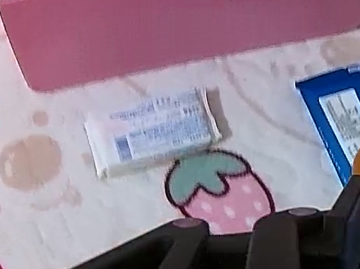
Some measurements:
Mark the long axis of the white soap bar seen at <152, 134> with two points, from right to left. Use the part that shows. <214, 115> and <90, 152>
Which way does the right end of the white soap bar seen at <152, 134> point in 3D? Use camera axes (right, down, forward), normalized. x=0.95, y=-0.28, z=0.11
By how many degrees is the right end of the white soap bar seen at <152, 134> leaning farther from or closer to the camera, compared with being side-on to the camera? 4° farther from the camera.
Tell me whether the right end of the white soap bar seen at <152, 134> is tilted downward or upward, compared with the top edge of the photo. Upward.
